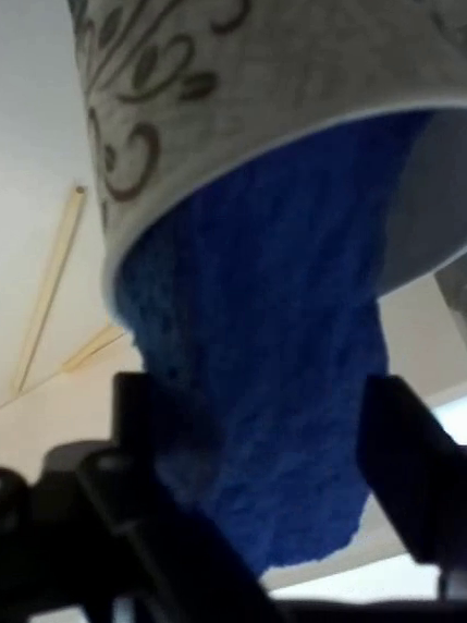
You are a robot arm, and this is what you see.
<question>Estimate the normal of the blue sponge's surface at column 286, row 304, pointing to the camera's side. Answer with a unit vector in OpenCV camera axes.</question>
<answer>[0.43, 0.24, -0.87]</answer>
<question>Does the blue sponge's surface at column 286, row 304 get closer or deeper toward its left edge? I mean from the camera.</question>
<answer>closer</answer>
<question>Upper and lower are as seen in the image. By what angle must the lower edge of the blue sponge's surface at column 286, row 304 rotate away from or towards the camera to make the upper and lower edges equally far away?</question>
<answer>turn it 15 deg towards the camera</answer>
